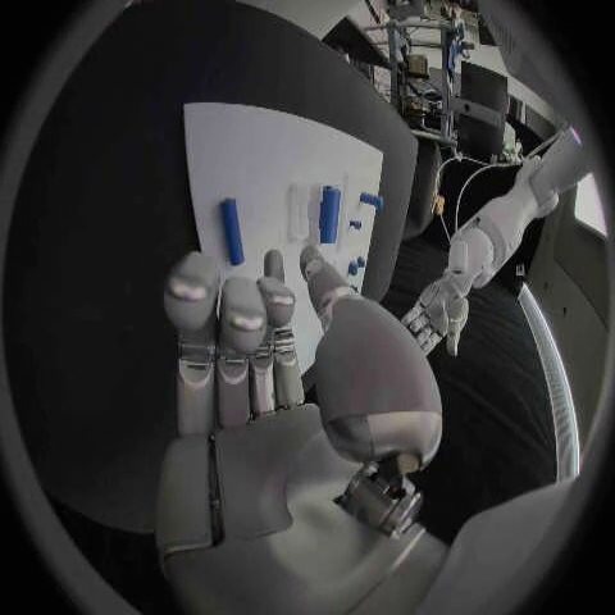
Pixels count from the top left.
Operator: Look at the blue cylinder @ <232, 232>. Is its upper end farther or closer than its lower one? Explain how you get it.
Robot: Ends: upper <228, 198>; lower <238, 264>
Axis, lower to upper (right, down, forward): x=-0.01, y=-0.80, z=-0.59
Result: Closer
